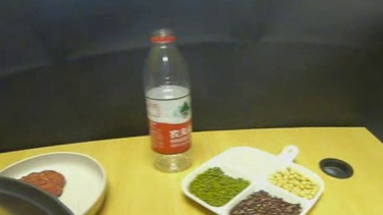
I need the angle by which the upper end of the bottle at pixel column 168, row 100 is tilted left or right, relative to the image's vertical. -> left by 4°
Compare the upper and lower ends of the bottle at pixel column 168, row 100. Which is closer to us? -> upper
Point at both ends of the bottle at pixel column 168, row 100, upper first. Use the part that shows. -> column 163, row 28 and column 172, row 171
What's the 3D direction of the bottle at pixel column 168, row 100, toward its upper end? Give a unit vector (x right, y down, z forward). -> [-0.02, -0.98, -0.18]
